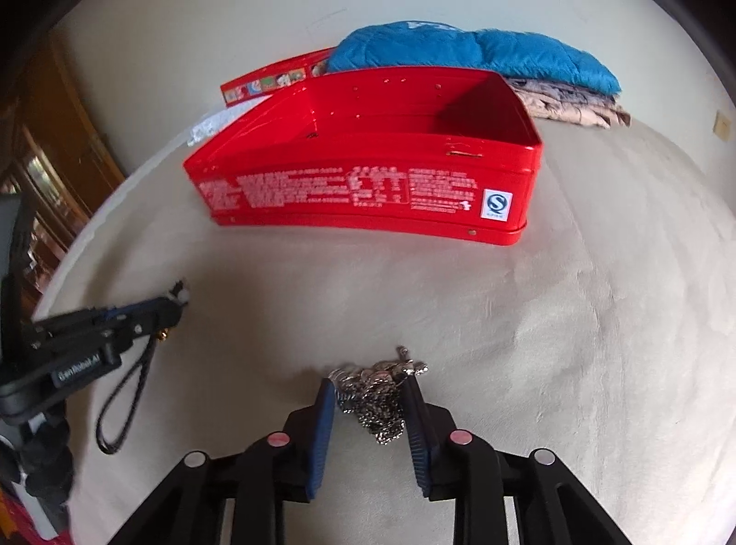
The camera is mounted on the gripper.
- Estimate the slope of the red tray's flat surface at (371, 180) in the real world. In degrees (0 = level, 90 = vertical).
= 88 deg
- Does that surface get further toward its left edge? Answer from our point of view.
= Yes
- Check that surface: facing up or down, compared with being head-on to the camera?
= Down
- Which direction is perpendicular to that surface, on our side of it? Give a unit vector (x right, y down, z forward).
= (-0.27, 0.75, -0.60)
